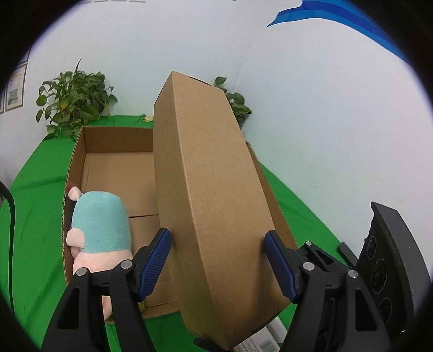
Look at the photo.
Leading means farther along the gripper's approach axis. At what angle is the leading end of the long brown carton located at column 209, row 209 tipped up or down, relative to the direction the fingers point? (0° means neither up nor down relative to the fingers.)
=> Up by 53°.
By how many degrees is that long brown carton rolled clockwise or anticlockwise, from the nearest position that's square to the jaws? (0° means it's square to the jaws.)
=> Anticlockwise by 16°.
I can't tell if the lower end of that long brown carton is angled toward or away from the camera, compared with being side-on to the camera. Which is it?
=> Toward.
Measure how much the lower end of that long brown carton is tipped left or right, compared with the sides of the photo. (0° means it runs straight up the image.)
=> Right by 12°.
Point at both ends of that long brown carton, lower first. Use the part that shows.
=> column 243, row 346 and column 182, row 69
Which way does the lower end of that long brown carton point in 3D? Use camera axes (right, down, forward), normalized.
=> x=0.22, y=0.88, z=-0.43
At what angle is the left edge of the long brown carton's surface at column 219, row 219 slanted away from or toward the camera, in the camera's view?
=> Toward by 32°.
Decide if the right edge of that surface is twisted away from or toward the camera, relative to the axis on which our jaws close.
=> Away.
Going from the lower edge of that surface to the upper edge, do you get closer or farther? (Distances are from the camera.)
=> Farther.
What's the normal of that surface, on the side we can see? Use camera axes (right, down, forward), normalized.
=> x=0.49, y=-0.48, z=-0.73
